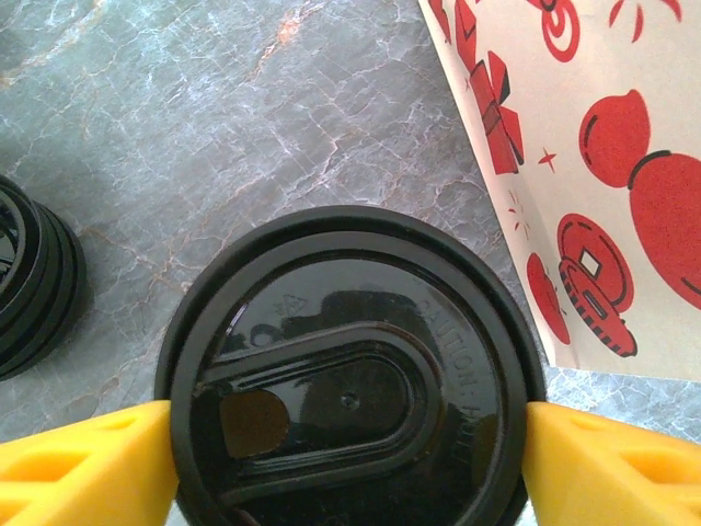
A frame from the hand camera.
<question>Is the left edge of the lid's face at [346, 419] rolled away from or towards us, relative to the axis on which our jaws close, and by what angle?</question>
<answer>Towards by 2°.</answer>
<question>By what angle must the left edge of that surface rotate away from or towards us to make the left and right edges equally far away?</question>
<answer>Turn it away from us by 1°.</answer>
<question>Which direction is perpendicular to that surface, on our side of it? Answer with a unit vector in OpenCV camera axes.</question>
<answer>(0.02, -0.13, -0.99)</answer>
